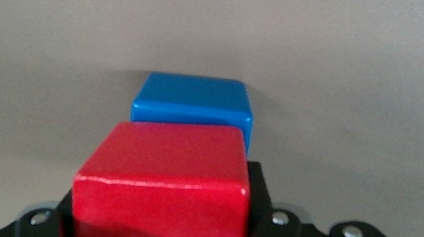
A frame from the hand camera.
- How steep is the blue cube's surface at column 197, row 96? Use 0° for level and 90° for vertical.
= 86°
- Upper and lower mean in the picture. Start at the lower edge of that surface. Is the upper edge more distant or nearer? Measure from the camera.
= more distant
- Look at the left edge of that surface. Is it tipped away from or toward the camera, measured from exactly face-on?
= toward
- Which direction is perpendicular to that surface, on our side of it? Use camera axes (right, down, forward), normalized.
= [0.10, -0.90, -0.43]
